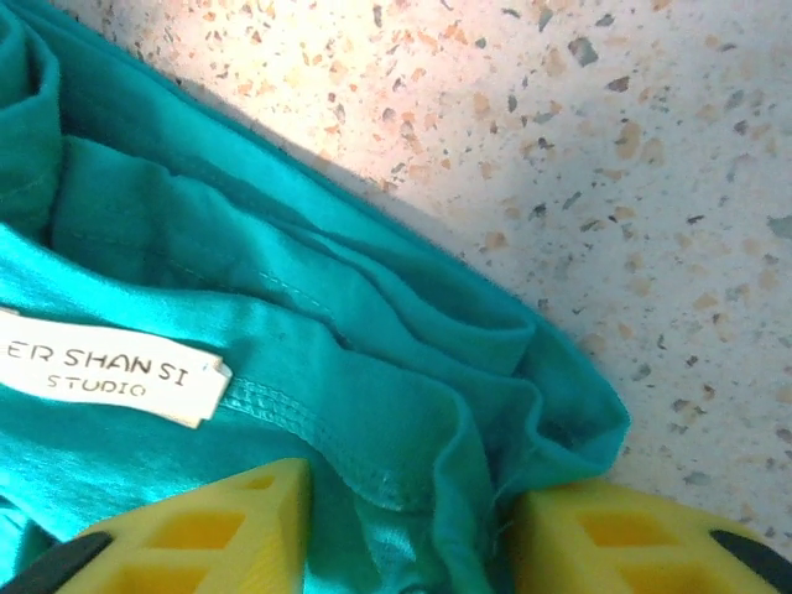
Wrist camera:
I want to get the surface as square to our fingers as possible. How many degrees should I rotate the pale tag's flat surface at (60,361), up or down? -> turn it down by 16°
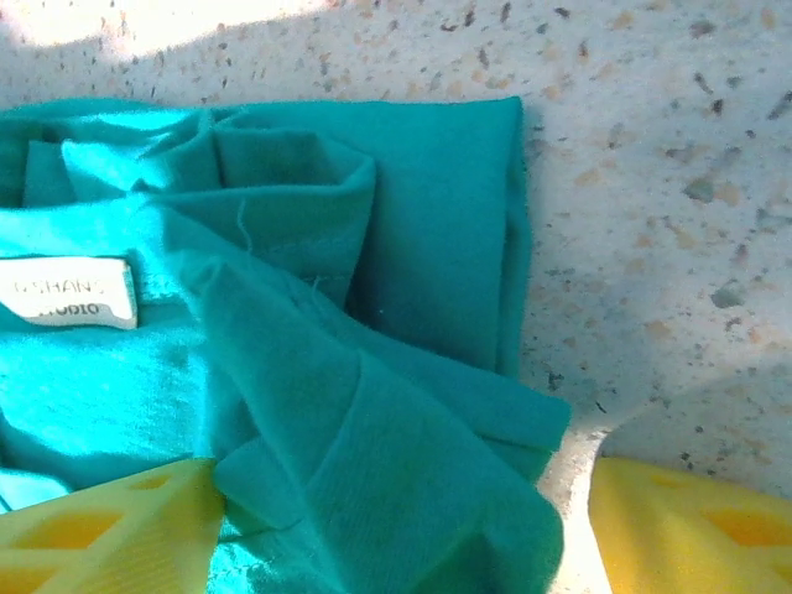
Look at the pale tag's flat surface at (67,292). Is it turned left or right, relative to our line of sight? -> left
